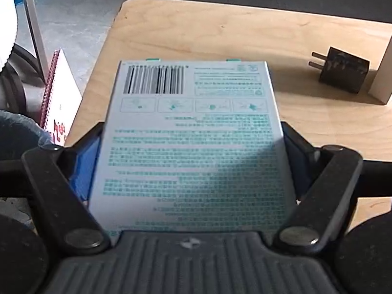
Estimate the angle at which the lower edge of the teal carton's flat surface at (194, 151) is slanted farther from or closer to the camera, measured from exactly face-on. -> 37° closer to the camera
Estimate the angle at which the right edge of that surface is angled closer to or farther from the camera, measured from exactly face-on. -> 1° farther from the camera
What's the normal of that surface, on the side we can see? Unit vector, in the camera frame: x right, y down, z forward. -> [0.01, -0.61, -0.79]
